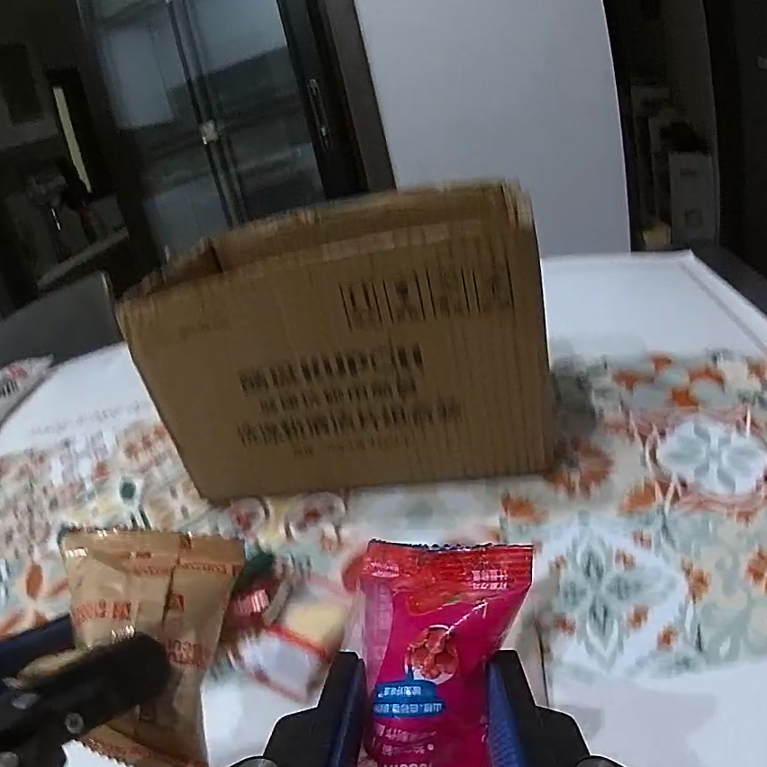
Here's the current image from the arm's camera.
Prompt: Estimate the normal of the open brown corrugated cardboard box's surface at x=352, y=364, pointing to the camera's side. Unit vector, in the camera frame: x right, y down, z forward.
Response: (-0.15, 0.51, -0.85)

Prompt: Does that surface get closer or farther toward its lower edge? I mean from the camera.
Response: Farther.

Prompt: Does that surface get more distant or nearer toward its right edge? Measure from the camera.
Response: Nearer.

